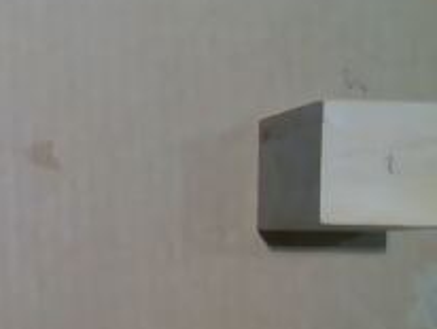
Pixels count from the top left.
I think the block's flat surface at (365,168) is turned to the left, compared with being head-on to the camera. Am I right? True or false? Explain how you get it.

Normal (right, down, forward): x=0.43, y=-0.13, z=-0.89
Result: False.

